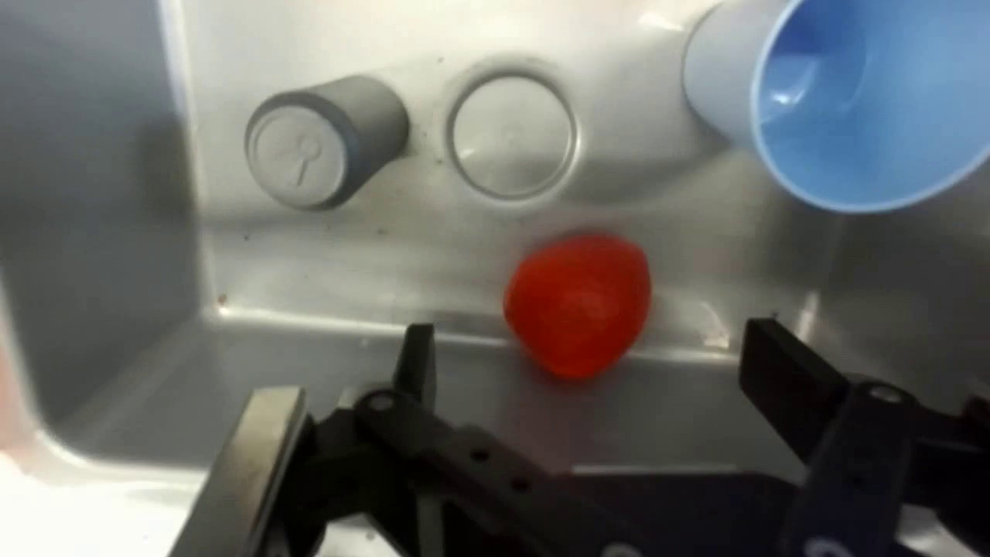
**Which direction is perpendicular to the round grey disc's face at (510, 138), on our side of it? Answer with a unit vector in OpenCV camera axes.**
x=-0.04, y=0.38, z=-0.93

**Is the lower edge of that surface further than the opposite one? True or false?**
true

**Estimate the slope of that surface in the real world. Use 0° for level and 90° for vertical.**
0°

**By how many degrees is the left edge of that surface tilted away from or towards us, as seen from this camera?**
away from us by 1°

